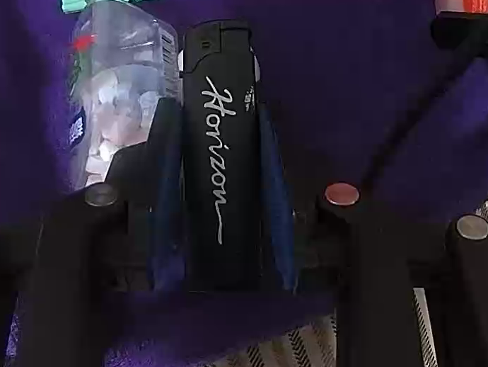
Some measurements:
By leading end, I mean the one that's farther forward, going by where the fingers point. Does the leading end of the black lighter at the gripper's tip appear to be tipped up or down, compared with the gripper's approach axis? up
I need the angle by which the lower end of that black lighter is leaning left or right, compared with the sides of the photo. 3° right
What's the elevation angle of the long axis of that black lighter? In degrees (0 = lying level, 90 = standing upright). 5°
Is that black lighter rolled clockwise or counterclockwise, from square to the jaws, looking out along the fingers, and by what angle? 4° counterclockwise
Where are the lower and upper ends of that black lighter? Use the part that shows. <229, 290> and <215, 22>
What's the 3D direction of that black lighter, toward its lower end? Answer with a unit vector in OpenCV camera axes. [0.06, 1.00, -0.04]
